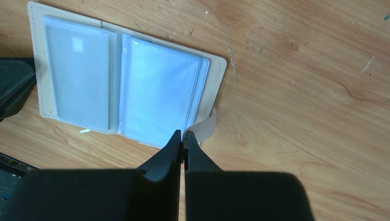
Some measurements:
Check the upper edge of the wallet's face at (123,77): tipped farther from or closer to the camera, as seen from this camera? Closer
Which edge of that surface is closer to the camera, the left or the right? Right
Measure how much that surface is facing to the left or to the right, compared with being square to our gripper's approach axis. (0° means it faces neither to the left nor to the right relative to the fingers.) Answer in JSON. {"direction": "left", "degrees": 9}
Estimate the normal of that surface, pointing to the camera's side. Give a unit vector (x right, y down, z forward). [-0.14, 0.48, -0.87]
